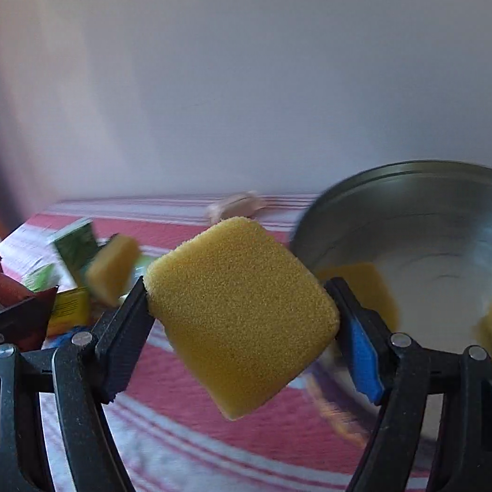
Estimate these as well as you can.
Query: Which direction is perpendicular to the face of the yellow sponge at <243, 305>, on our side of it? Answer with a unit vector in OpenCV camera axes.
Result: x=-0.02, y=-0.39, z=-0.92
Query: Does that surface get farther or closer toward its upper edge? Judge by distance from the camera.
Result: farther
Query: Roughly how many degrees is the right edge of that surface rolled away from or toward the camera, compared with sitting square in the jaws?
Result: 2° toward
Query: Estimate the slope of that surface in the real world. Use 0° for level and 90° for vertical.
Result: 31°
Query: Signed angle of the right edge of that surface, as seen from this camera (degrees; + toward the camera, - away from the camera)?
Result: 1
